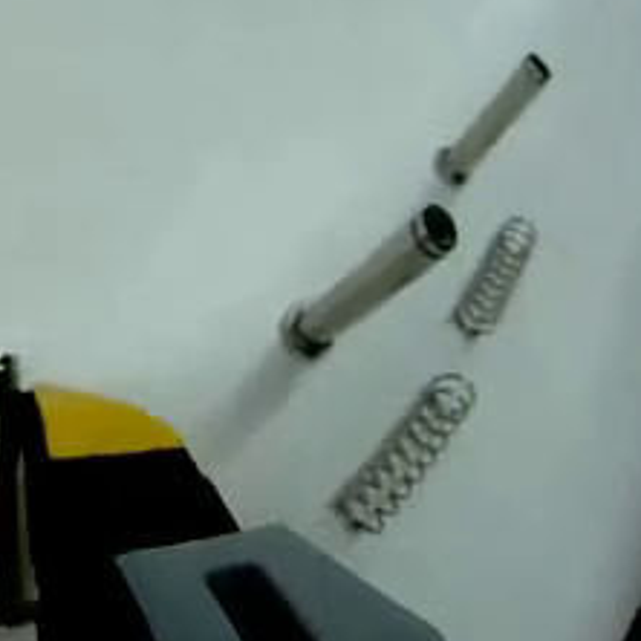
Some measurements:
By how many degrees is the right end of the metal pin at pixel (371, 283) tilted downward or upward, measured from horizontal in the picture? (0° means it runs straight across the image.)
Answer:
upward by 38°
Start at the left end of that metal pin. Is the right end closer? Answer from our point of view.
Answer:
yes
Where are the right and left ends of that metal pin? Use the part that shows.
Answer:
(450, 215) and (287, 344)
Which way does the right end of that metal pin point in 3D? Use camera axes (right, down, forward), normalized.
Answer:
[0.52, -0.35, -0.78]
